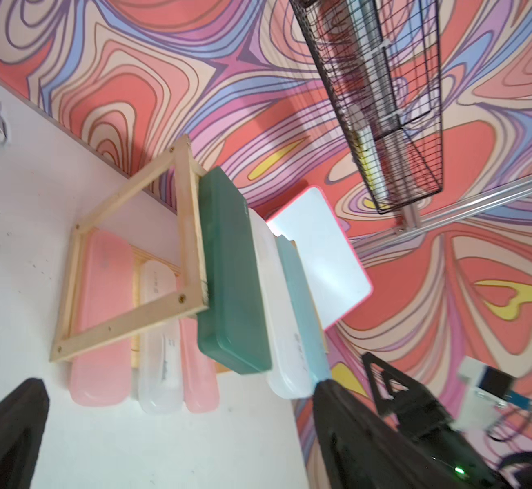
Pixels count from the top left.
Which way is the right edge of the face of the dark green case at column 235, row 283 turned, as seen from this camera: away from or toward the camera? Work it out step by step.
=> Normal (right, down, forward): [0.87, -0.38, -0.32]
Result: Away from the camera.
